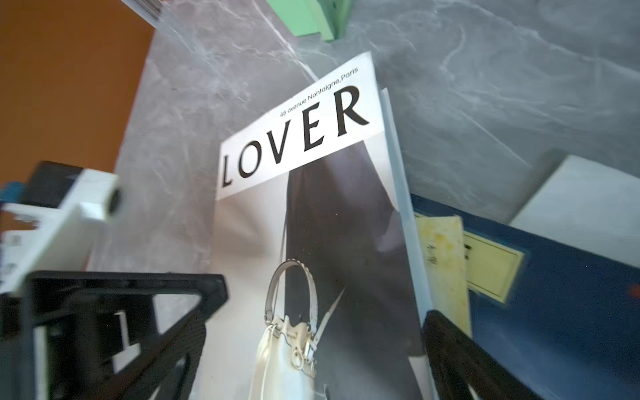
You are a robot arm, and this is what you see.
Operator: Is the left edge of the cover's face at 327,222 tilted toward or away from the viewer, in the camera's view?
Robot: Away.
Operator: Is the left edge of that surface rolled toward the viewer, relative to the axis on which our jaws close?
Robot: No.
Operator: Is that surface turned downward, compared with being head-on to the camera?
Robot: No.
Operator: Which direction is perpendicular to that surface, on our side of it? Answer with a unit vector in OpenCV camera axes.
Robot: [-0.56, -0.22, -0.80]
